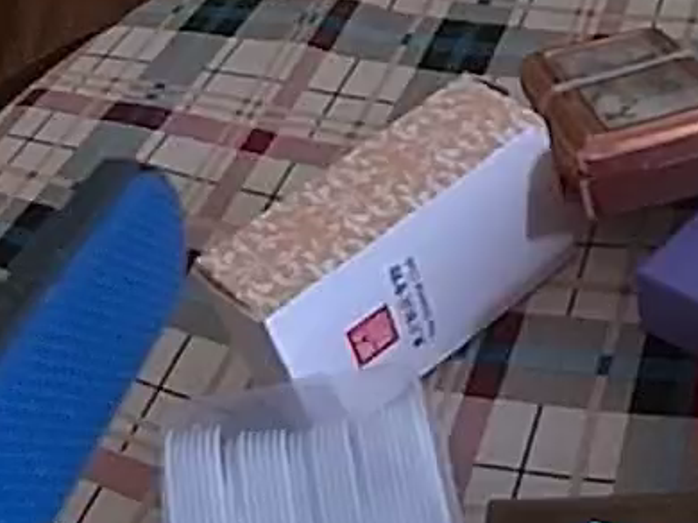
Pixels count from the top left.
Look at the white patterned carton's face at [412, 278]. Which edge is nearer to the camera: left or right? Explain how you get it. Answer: Normal (right, down, forward): [0.57, 0.39, -0.72]
Result: left
